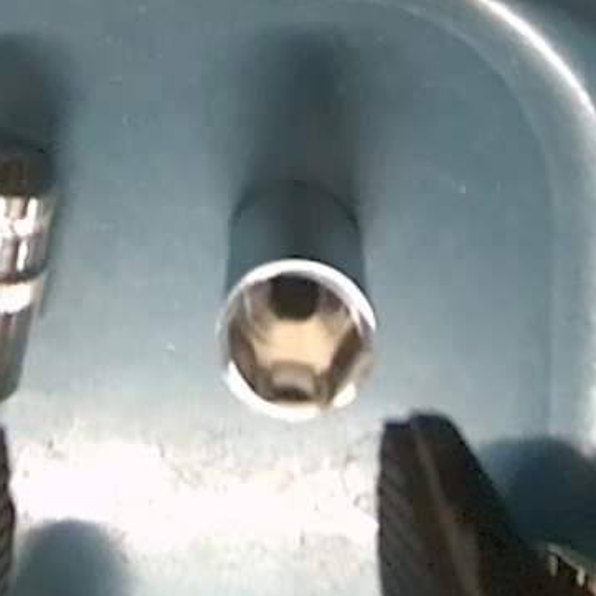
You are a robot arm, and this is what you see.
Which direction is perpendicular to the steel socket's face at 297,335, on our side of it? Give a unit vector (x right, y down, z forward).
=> (-0.14, 0.32, -0.94)
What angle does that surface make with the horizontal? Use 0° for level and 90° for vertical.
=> 11°
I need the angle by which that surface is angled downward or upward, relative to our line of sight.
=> 20° down
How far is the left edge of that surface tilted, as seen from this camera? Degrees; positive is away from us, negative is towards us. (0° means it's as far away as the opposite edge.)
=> 9
